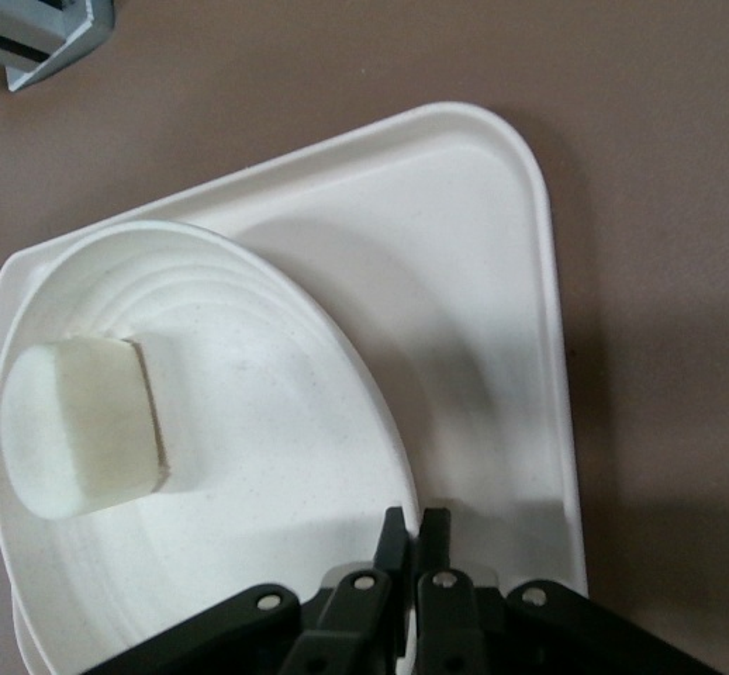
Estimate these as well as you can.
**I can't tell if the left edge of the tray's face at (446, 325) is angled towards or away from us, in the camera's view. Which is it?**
away from us

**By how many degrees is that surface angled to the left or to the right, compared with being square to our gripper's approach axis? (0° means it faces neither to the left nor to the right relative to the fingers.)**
to the left by 26 degrees

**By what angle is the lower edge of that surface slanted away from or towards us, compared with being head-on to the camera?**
away from us by 2 degrees

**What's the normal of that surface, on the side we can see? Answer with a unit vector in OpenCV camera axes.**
(-0.58, 0.05, -0.82)

